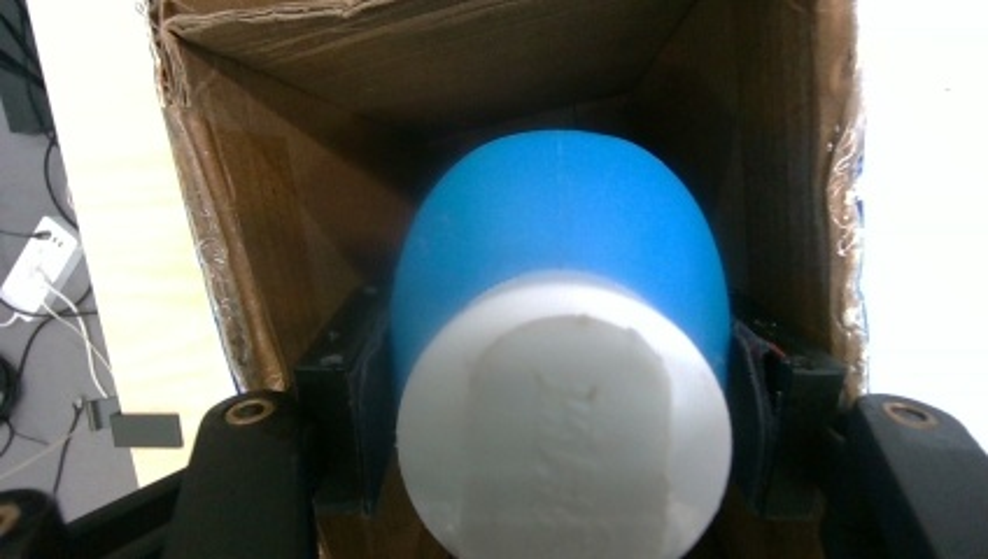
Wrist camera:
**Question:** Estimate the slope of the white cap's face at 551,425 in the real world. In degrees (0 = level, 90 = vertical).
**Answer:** 4 degrees

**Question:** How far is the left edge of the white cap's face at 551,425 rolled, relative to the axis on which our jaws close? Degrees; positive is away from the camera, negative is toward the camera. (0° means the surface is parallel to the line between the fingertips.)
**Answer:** 5

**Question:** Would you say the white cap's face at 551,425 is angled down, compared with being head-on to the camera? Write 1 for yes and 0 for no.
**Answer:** 1

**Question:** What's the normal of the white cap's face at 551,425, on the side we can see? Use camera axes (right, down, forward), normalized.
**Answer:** (-0.09, 0.10, -0.99)

